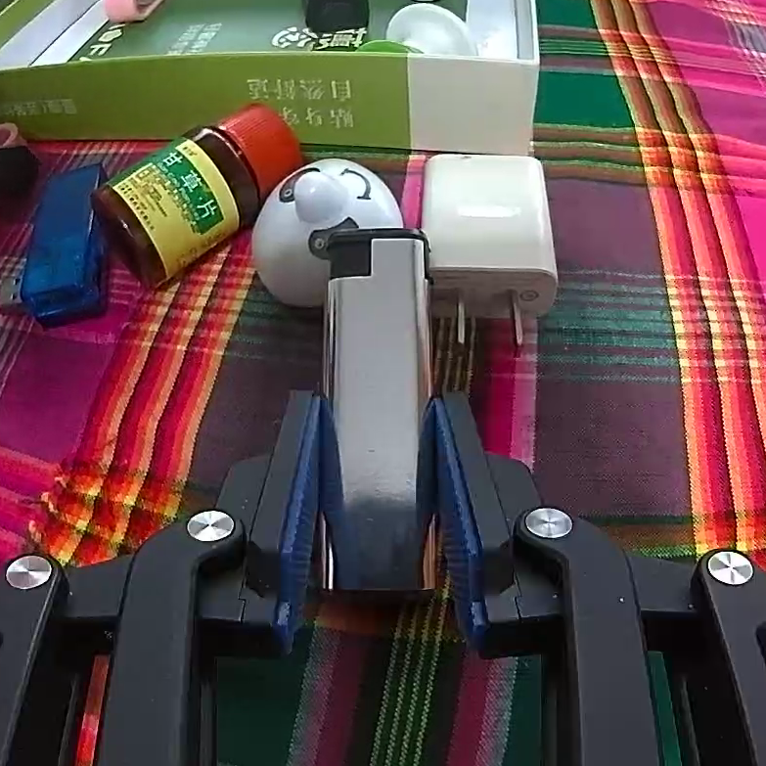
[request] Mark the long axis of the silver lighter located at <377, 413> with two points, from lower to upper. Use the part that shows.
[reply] <379, 595> and <376, 229>
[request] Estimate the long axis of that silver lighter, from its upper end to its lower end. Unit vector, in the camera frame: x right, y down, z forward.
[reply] [0.01, 0.97, -0.26]
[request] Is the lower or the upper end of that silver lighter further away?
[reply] upper
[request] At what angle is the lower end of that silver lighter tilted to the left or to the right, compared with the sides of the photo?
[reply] right by 1°
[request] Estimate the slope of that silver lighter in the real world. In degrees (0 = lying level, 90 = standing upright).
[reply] 14°
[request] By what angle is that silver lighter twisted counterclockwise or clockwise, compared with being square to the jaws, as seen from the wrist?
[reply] 0°
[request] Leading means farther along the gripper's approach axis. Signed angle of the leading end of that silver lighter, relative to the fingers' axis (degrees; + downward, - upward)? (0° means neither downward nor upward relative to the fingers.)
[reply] -48
